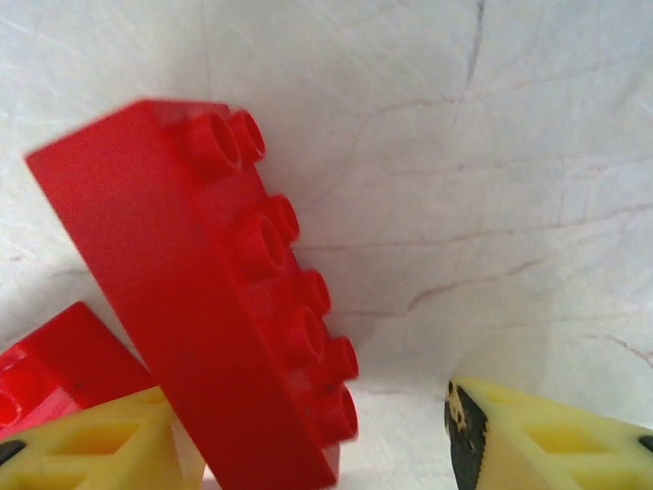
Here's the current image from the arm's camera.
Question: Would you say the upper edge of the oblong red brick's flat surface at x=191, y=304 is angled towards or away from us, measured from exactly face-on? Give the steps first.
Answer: Normal (right, down, forward): (-0.01, 0.28, -0.96)
Result: Towards.

